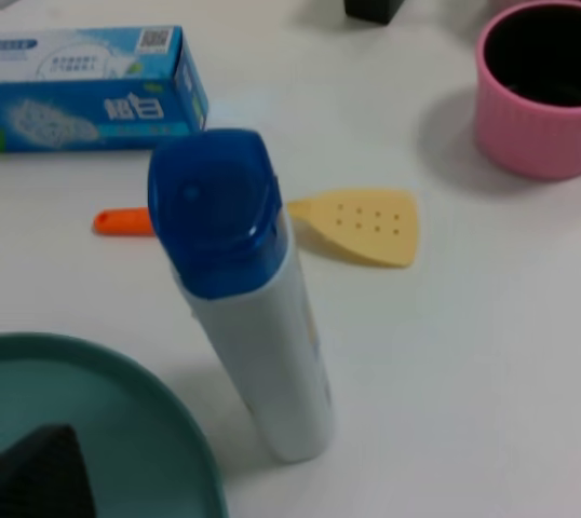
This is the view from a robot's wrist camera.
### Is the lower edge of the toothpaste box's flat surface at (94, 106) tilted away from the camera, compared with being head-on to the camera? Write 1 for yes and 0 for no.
1

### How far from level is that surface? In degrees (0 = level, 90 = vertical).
88 degrees

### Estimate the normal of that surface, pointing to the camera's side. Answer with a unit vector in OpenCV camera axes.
x=-0.04, y=0.83, z=-0.55

